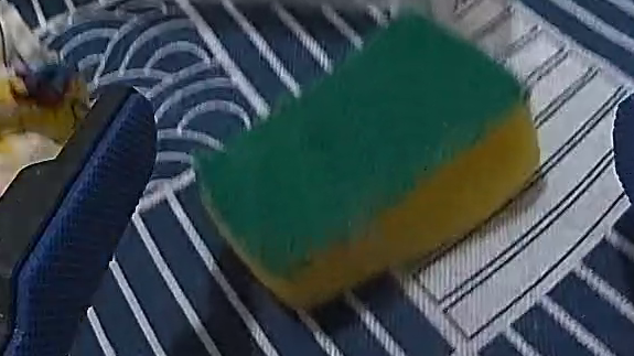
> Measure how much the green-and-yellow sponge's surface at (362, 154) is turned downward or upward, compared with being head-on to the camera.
Up by 26°.
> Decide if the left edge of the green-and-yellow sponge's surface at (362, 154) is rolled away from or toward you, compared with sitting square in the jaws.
Away.
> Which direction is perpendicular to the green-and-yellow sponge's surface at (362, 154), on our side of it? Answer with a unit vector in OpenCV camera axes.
(-0.22, -0.40, -0.89)
